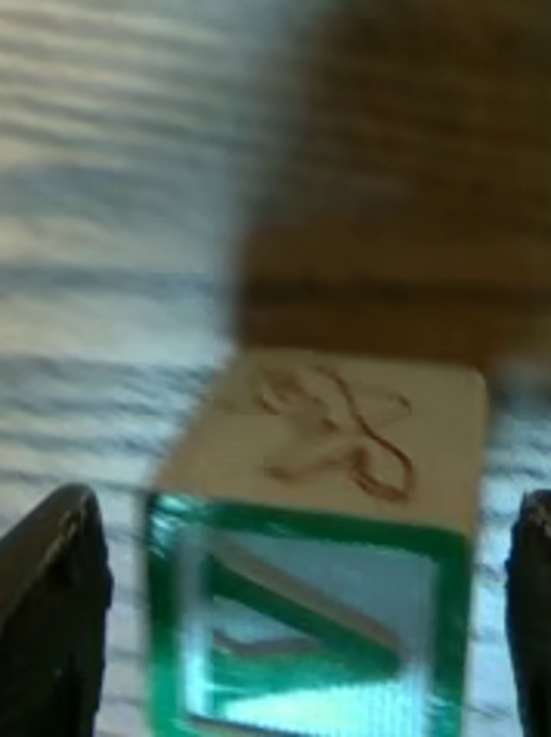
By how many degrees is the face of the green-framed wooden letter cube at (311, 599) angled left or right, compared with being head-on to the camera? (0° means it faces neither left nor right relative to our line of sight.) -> left by 11 deg
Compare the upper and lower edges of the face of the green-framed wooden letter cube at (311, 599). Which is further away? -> lower
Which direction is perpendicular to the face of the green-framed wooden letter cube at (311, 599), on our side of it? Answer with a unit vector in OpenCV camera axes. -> [-0.20, 0.31, -0.93]
